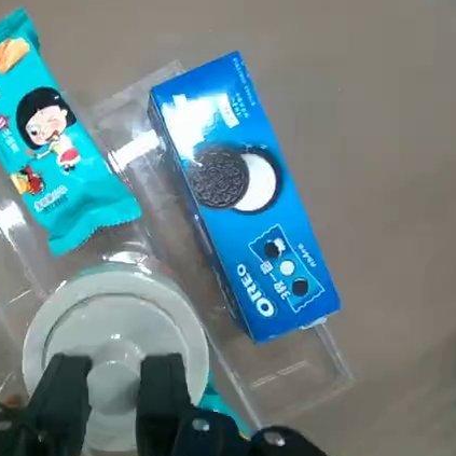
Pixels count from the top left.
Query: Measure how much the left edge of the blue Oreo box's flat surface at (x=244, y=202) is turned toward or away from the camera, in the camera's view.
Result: Toward by 13 deg.
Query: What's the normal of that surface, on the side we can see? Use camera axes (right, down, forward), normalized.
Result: (0.19, 0.03, -0.98)
